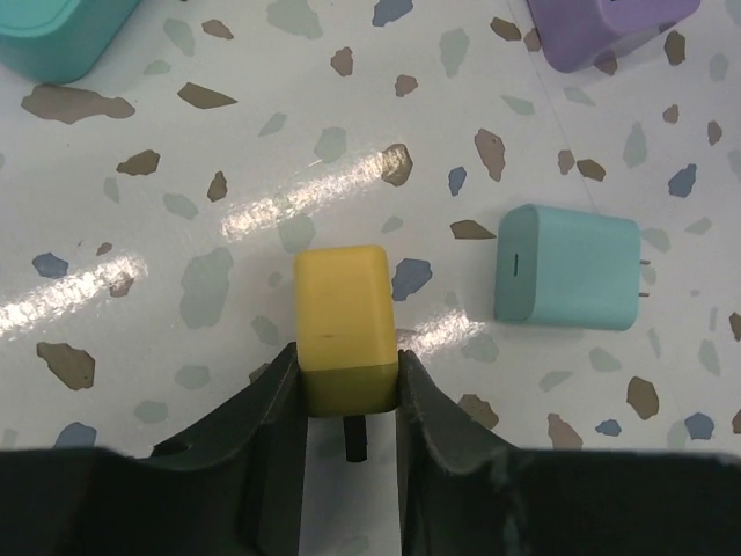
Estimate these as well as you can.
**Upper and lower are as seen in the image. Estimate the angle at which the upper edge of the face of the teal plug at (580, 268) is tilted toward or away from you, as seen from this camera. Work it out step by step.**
Normal (right, down, forward): x=0.21, y=-0.06, z=-0.98
Result: Away from me by 6 degrees.

